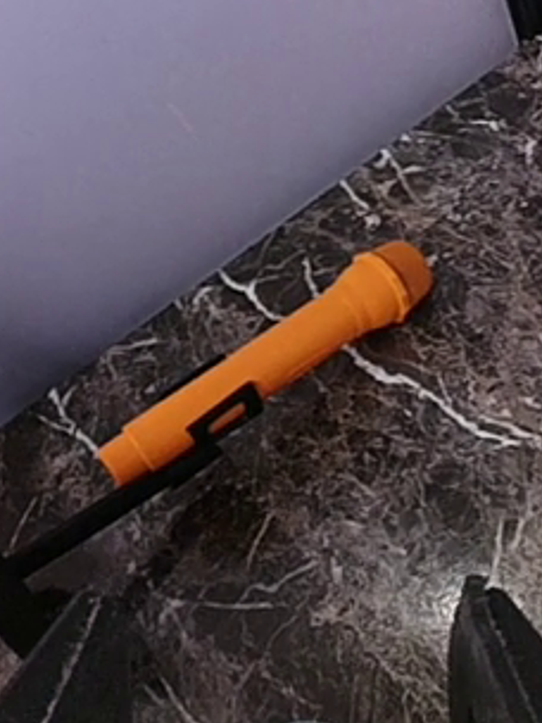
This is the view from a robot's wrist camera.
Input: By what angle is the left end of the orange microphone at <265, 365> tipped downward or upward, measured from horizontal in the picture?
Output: Downward by 33°.
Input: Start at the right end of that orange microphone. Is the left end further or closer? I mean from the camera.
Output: Closer.
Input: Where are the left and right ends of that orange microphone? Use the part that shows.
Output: <106, 467> and <423, 258>
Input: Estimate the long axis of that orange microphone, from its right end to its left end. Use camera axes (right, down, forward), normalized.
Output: (-0.80, 0.53, -0.28)
